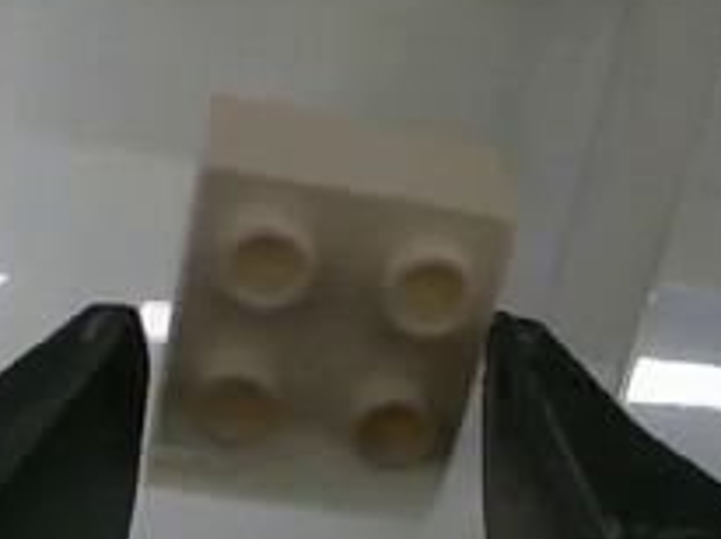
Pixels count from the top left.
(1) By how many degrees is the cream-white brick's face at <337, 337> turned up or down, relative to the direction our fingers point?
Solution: up by 29°
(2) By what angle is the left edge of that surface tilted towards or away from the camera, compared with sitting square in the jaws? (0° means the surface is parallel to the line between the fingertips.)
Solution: 0°
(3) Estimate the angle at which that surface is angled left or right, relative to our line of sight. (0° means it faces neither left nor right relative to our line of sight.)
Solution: left by 1°
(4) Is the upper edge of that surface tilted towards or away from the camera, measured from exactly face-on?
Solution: towards
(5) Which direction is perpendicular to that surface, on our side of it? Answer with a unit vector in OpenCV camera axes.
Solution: x=0.00, y=0.42, z=-0.91
